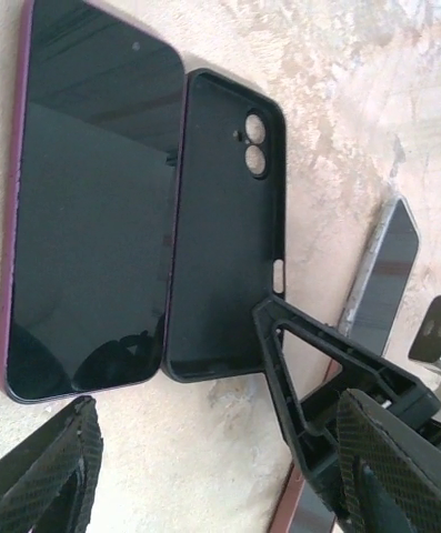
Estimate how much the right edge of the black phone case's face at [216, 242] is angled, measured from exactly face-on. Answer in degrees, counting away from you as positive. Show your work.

Normal (right, down, forward): (0.74, 0.05, -0.67)
Result: 47

